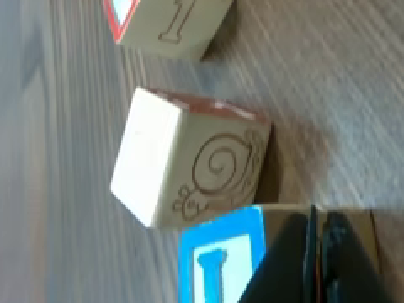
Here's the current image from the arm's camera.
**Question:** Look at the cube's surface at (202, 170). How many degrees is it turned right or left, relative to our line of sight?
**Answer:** Right by 30 degrees.

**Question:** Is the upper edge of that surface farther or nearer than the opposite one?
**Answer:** Nearer.

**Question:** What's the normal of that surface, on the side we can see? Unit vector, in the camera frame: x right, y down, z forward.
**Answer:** [0.47, 0.30, -0.83]

